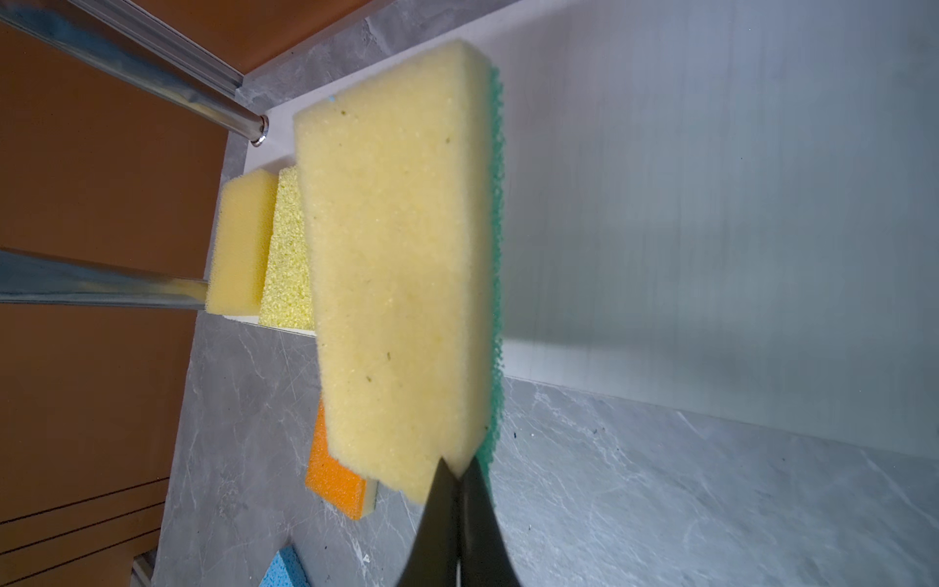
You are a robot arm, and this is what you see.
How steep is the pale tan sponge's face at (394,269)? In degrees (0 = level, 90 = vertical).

15°.

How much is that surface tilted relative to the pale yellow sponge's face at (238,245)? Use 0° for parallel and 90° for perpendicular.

16°.

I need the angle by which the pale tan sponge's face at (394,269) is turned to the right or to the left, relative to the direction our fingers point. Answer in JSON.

{"direction": "left", "degrees": 36}

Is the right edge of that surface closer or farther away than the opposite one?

Closer.

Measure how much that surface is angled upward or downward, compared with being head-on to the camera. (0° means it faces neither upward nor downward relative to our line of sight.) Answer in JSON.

{"direction": "down", "degrees": 7}

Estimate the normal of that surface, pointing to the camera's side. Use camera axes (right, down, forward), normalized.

(-0.53, 0.14, -0.83)

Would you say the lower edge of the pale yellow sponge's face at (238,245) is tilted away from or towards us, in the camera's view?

Towards.

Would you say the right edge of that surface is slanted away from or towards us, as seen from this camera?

Towards.

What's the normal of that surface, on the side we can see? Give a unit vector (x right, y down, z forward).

(-0.45, -0.12, -0.88)

